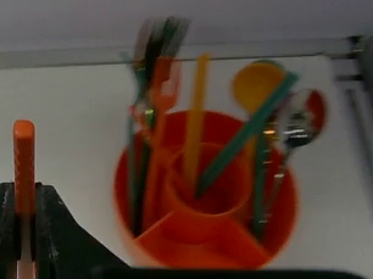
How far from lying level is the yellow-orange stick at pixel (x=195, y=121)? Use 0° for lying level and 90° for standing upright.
36°
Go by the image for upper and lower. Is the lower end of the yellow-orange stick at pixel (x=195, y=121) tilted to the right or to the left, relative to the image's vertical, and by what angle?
left by 7°
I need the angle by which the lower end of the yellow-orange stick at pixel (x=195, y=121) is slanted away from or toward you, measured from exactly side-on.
away by 7°
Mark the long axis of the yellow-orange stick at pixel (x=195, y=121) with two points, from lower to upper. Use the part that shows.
(x=187, y=188) and (x=204, y=52)
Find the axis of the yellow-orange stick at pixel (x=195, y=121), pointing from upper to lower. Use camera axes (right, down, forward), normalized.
(-0.12, 0.98, 0.16)
